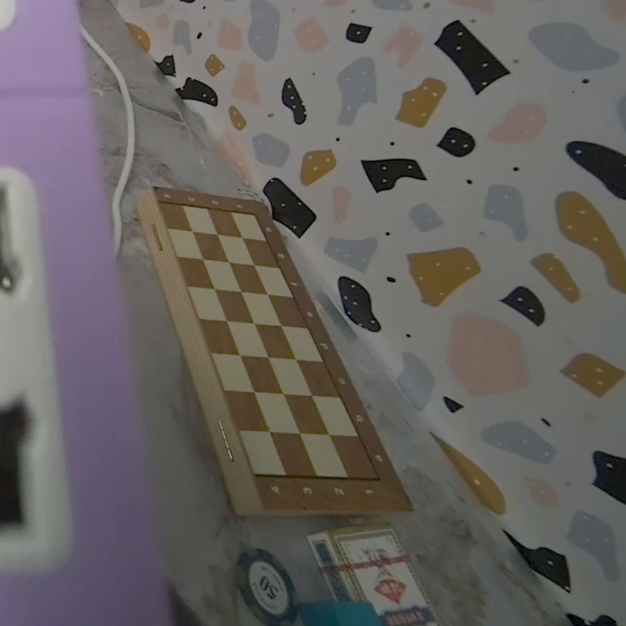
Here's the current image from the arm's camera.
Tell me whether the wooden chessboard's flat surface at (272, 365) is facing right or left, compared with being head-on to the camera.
Right
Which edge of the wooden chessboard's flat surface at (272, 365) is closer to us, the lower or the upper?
Lower
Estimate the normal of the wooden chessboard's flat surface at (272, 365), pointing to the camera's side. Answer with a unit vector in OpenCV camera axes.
(0.64, -0.46, -0.61)
